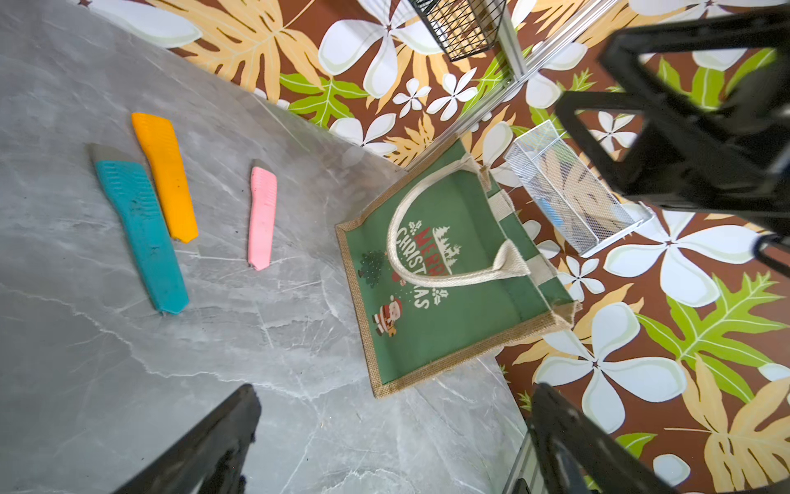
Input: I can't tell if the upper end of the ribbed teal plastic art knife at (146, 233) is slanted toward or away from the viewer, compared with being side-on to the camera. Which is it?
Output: away
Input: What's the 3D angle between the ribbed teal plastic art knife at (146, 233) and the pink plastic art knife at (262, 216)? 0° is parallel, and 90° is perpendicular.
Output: 27°
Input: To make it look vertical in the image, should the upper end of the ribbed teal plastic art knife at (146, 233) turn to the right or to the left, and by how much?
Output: turn it right by 21°
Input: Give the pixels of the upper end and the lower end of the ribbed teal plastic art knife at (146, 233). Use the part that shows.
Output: (112, 142) and (177, 313)
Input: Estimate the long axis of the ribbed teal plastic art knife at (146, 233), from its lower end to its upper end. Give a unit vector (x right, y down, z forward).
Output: (-0.46, -0.88, 0.11)
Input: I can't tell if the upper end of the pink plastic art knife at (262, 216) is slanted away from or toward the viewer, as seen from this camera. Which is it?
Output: away
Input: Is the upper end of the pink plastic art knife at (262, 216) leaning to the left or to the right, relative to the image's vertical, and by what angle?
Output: right by 4°
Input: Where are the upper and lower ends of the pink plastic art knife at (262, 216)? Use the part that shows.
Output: (266, 161) and (259, 270)
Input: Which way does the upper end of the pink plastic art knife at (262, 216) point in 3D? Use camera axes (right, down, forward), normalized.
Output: (-0.18, -0.86, 0.48)
